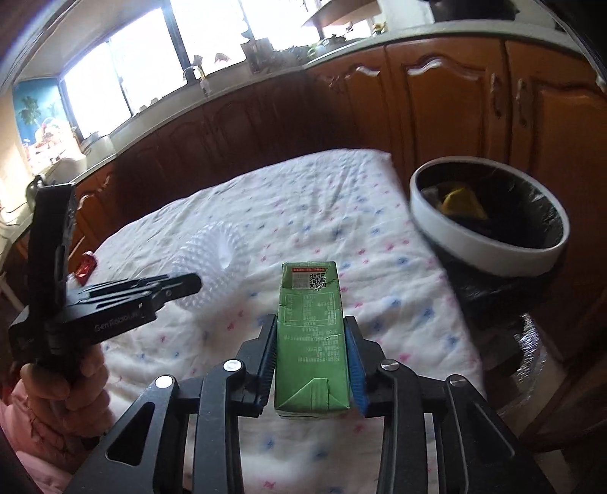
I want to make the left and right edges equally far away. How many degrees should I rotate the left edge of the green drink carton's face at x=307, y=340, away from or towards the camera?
turn it 3 deg towards the camera
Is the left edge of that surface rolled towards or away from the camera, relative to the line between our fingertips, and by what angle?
3 deg away
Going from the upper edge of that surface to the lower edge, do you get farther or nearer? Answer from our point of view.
nearer
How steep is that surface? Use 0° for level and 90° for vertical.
13 deg
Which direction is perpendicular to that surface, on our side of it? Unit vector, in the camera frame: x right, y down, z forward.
[-0.06, -0.71, -0.70]
